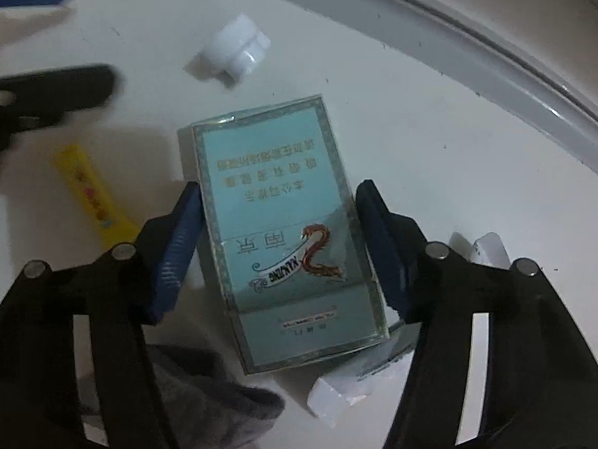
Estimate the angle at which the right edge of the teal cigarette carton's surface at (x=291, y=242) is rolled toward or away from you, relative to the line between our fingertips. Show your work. Normal (right, down, forward): [0.04, -0.05, -1.00]
Line between the fingertips: [1.00, -0.01, 0.06]
Result: 1° toward.
